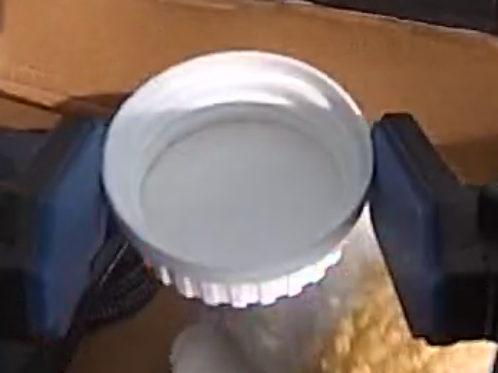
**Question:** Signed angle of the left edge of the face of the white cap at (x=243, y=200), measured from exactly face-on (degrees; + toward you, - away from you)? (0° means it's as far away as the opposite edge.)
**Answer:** -5

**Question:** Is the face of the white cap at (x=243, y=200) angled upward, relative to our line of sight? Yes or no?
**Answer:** yes

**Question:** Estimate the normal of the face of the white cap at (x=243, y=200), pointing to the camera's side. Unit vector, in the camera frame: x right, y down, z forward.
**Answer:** x=-0.07, y=-0.63, z=-0.77

